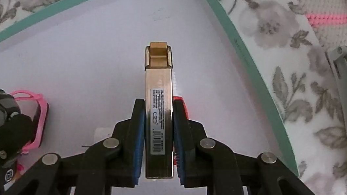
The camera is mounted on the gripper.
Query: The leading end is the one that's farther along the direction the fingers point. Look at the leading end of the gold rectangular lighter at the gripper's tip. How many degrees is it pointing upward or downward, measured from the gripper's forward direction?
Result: 56° up
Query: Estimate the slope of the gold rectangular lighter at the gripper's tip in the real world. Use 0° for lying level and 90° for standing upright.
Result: 6°
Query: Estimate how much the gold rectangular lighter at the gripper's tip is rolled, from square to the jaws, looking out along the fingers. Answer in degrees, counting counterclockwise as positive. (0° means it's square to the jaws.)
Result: 1
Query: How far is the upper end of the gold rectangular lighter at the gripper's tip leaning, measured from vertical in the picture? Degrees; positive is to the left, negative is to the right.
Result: 1
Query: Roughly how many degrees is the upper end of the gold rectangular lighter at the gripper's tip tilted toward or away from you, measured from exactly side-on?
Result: 3° away
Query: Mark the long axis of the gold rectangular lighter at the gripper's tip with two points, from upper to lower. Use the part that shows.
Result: 157,42 and 159,178
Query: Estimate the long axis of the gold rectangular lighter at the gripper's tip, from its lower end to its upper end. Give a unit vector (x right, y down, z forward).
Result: [-0.03, -0.99, 0.10]
